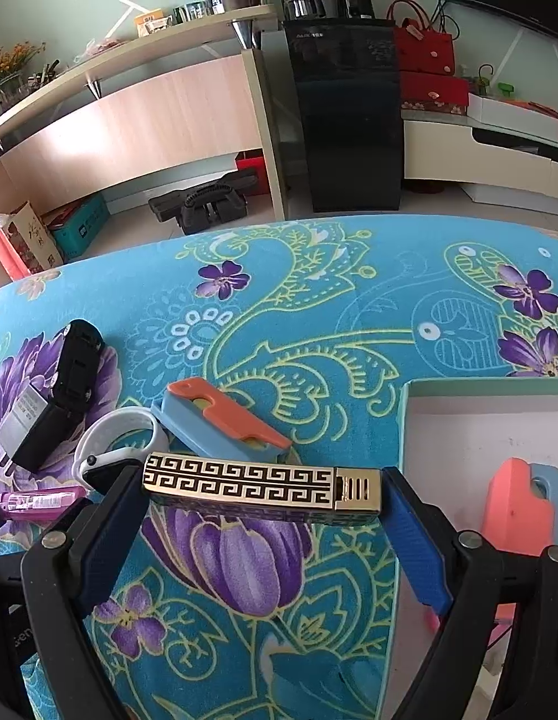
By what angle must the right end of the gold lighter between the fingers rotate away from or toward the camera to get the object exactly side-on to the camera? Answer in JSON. {"turn": "away", "degrees": 4}
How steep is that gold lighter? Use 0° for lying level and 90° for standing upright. 9 degrees
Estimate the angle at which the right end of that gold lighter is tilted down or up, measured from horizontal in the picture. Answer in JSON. {"direction": "down", "degrees": 5}
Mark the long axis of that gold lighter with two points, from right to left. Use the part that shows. (383, 497) and (142, 474)
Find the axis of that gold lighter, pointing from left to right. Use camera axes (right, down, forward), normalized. [1.00, 0.07, -0.04]
